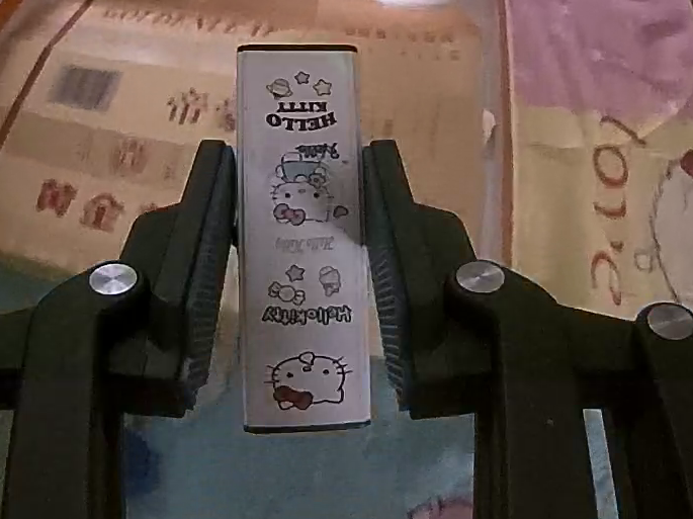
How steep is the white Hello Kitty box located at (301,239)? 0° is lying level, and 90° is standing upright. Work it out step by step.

Ends: lower (307,433); upper (295,43)
Axis, upper to lower (right, down, forward): x=0.05, y=1.00, z=-0.06
Up: x=0.03, y=-0.44, z=-0.90
Result: 22°

